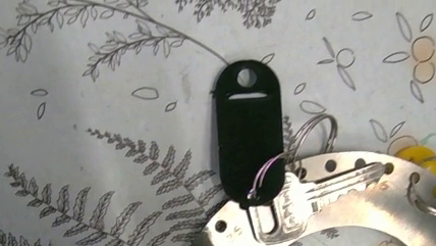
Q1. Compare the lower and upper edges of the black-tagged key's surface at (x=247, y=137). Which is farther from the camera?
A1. the upper edge

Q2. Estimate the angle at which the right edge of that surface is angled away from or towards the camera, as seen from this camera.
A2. 6° away from the camera

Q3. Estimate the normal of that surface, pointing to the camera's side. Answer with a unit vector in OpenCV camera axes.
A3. x=0.05, y=-0.17, z=-0.98

